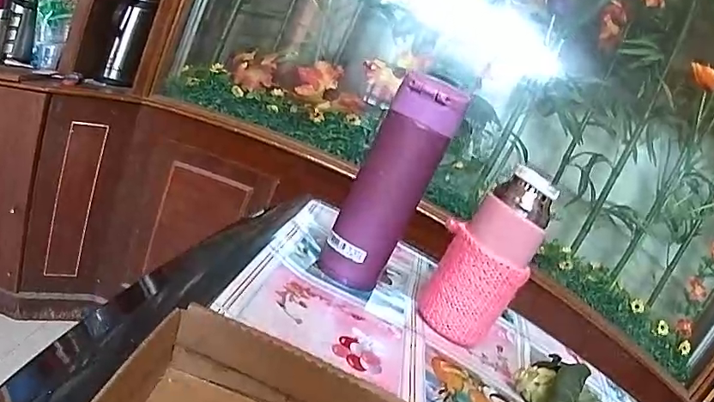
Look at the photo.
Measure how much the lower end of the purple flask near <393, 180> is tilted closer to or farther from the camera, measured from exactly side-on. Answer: Farther from the camera by 6°.
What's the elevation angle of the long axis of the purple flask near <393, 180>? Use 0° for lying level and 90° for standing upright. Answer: 89°.
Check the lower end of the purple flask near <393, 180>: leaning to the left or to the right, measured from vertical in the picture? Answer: To the left.
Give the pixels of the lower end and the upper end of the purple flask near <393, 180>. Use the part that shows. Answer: <341, 282> and <445, 80>
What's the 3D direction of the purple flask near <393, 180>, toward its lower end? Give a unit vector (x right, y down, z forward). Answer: (-0.44, 0.88, 0.17)
